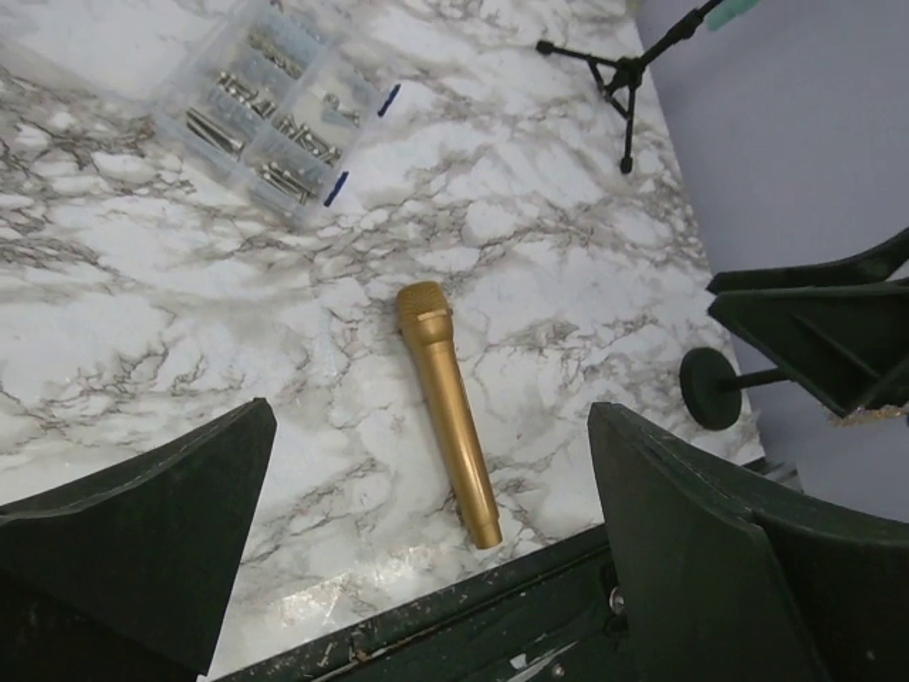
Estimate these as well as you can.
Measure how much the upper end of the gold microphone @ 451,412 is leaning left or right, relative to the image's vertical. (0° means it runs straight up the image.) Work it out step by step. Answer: Ends: upper 418,283; lower 486,548
Result: left by 15 deg
